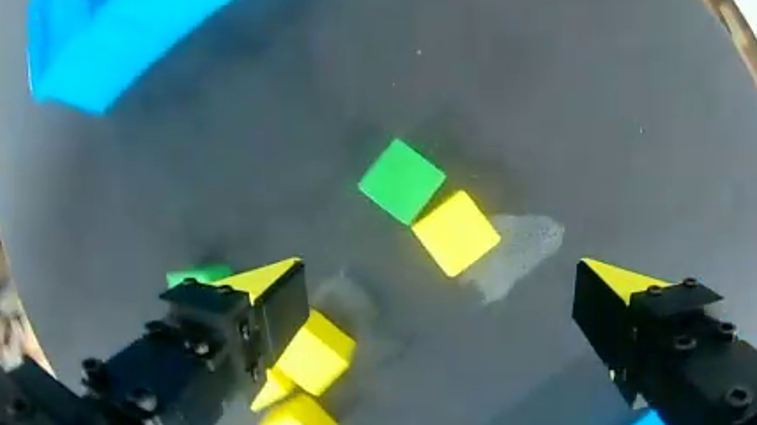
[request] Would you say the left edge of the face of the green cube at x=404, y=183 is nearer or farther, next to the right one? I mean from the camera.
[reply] Farther
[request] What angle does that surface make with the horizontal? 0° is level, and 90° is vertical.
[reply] 6°
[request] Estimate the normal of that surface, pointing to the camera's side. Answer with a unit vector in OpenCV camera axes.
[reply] x=-0.22, y=0.07, z=-0.97
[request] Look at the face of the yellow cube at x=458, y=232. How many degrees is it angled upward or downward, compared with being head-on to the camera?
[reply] Downward by 11°
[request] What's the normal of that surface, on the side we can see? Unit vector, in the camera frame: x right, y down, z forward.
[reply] x=-0.07, y=0.14, z=-0.99
